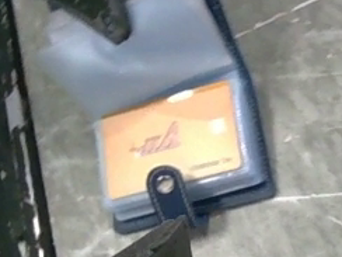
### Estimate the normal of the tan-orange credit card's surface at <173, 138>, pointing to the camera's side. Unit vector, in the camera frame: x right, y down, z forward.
(-0.46, -0.26, -0.85)

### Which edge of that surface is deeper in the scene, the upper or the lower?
the upper edge

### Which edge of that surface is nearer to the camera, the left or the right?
the right edge

